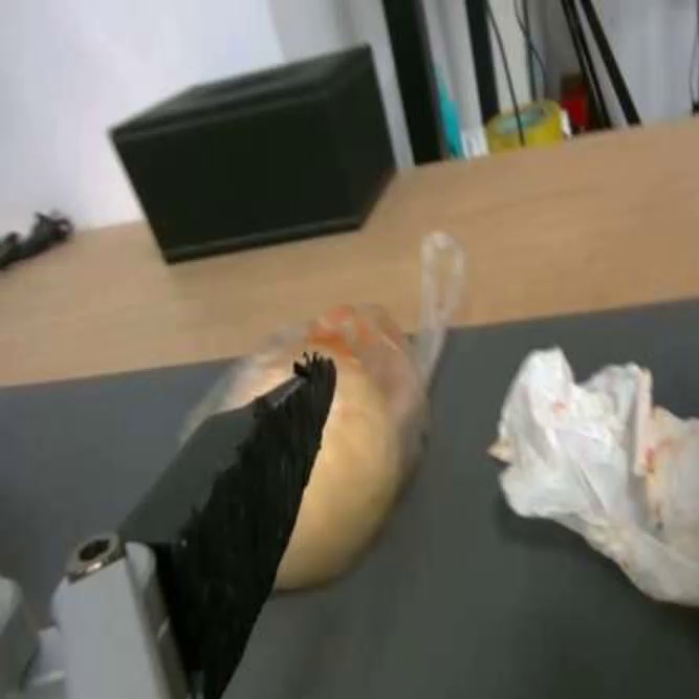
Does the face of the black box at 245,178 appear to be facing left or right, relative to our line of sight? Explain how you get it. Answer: Normal (right, down, forward): x=-0.30, y=0.57, z=-0.77
Result: left
